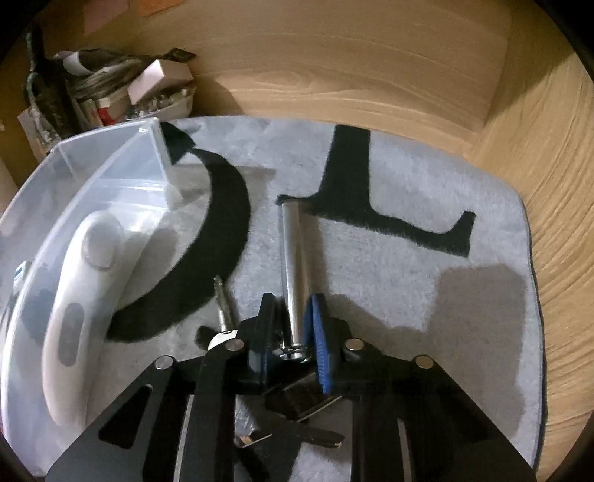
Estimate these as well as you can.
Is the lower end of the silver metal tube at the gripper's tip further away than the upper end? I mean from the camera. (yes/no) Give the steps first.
Ends: lower [297, 351]; upper [290, 200]
Axis, upper to lower (right, down, forward): x=0.05, y=0.79, z=-0.61
Result: No

